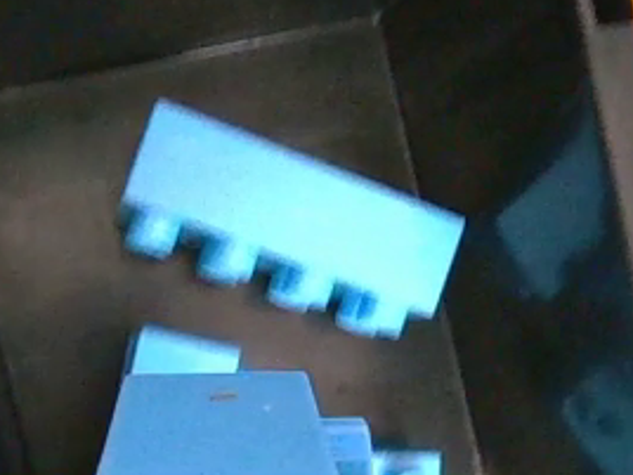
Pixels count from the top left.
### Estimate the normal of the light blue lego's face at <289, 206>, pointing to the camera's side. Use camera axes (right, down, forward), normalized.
[0.21, -0.06, -0.98]

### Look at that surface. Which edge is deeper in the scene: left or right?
Right

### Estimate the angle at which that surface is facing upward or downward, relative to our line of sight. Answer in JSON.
{"direction": "up", "degrees": 6}

